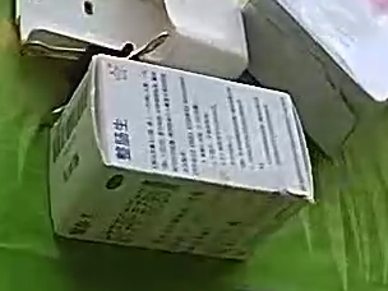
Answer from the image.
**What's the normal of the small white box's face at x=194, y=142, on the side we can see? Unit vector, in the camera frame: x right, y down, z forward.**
(0.45, -0.54, -0.71)

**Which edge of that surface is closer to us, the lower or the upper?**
Lower

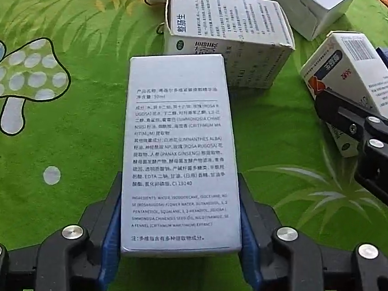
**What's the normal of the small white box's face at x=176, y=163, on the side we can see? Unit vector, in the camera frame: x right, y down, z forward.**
(0.07, -0.36, -0.93)

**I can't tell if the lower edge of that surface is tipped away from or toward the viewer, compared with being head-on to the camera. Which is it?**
Toward

